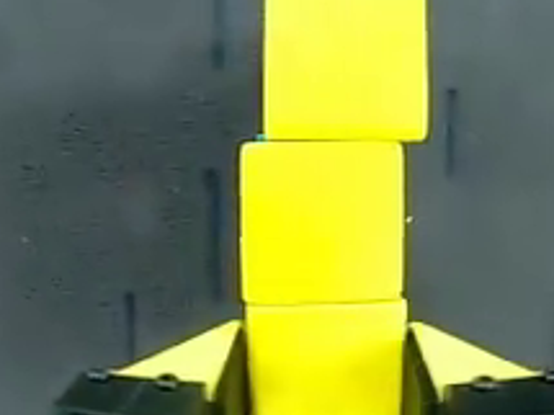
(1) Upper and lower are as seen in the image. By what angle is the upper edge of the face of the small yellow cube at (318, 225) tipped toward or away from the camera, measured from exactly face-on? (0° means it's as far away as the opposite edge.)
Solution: Toward the camera by 9 degrees
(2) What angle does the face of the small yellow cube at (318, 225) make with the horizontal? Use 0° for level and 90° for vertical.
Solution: 1 degree
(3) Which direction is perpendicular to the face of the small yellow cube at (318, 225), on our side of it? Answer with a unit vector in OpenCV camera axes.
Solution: x=-0.03, y=0.13, z=-0.99
